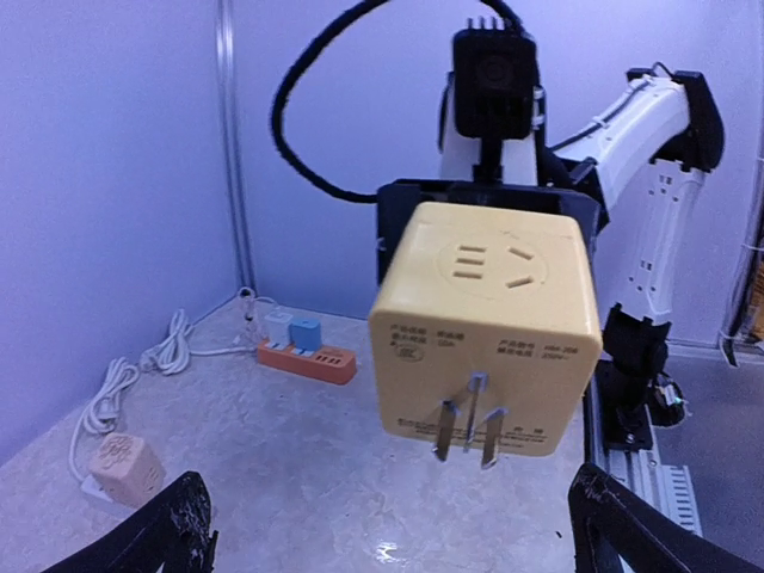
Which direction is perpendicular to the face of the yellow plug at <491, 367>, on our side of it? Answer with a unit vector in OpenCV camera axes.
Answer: (-0.27, 0.49, -0.83)
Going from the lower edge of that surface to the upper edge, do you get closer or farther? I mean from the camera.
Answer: Closer.
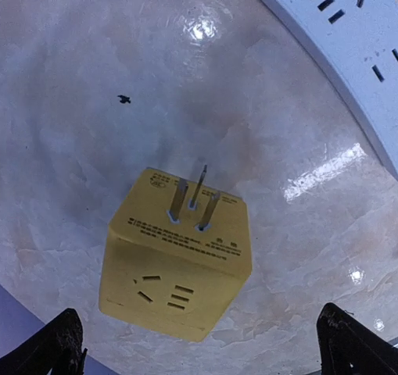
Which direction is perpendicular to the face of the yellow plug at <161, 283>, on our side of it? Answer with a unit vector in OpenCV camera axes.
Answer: (-0.09, 0.45, -0.89)
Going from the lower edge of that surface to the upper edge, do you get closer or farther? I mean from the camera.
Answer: Closer.
